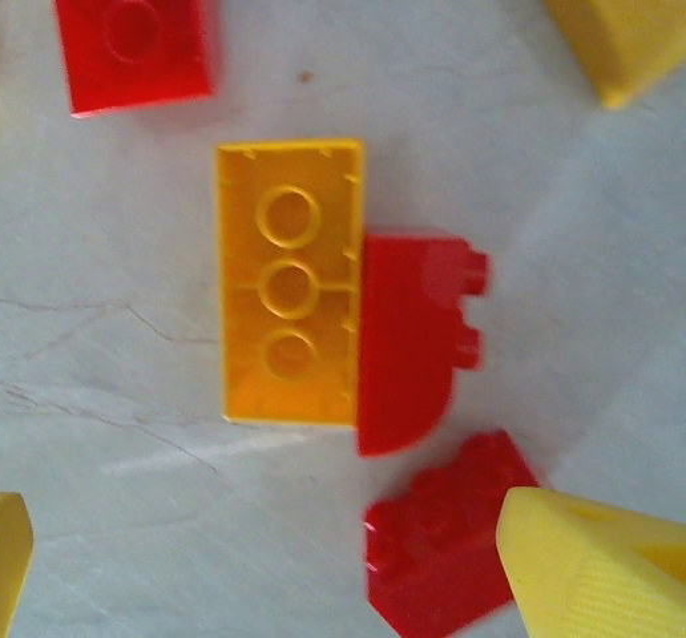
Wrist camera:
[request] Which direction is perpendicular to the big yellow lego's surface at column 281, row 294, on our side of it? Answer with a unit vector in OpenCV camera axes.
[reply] (0.01, 0.23, -0.97)
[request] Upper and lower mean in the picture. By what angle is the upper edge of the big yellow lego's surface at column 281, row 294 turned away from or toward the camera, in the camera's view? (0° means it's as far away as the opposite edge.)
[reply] Toward the camera by 11°
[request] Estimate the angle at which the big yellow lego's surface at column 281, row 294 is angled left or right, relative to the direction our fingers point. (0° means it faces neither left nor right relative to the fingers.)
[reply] Left by 9°
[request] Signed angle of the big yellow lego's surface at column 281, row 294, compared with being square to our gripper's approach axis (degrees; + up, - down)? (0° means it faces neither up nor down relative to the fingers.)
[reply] 13
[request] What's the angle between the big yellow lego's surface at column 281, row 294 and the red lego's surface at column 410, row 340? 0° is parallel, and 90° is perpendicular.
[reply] 1°
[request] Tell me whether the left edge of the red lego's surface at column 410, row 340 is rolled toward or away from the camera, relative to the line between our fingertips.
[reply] Away from the camera
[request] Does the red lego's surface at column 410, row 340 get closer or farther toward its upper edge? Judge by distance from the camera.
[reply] Closer
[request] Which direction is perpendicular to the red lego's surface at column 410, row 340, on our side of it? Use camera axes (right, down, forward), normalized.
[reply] (0.00, 0.22, -0.97)
